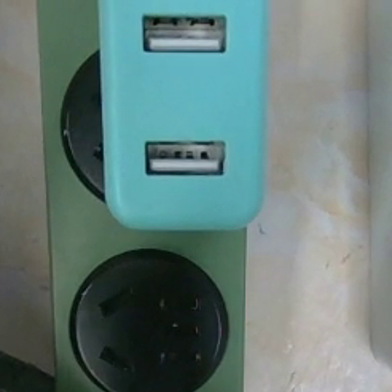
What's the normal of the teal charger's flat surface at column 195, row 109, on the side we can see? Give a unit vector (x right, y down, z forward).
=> x=0.04, y=0.00, z=-1.00
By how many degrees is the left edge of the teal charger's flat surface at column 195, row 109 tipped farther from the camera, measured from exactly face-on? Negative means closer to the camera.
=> -2
